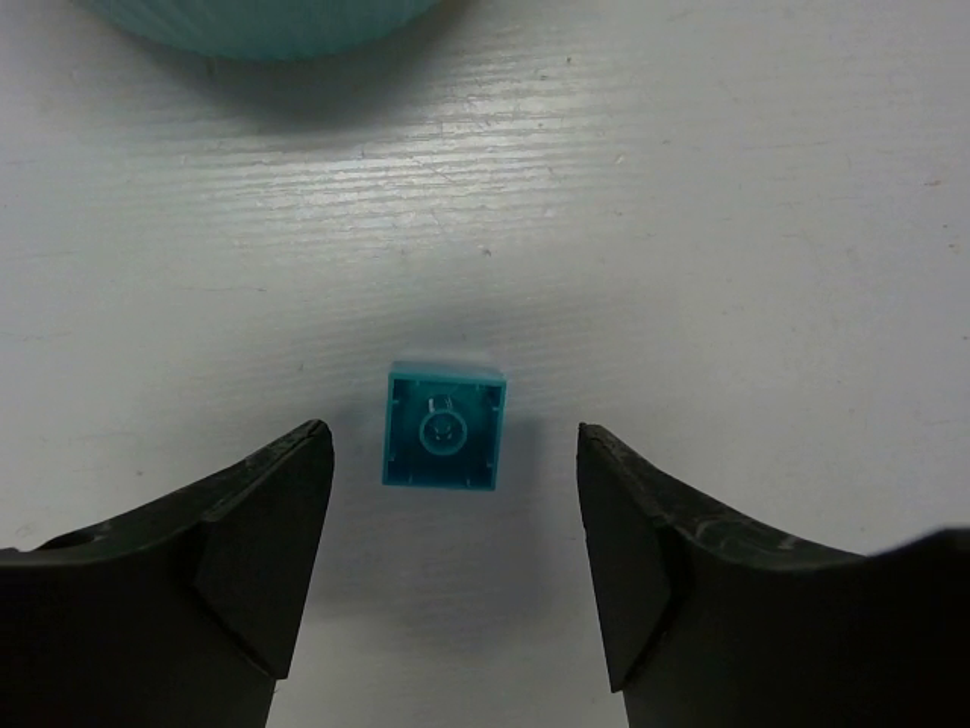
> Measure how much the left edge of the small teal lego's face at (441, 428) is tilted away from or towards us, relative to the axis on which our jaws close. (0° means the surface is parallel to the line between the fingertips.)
towards by 3°
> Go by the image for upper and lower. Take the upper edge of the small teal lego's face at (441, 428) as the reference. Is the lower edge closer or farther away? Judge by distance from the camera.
farther away
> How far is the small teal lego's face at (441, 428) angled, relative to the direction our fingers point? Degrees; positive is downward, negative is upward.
-38
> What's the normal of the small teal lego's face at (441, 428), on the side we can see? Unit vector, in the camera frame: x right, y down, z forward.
x=0.06, y=0.21, z=-0.98
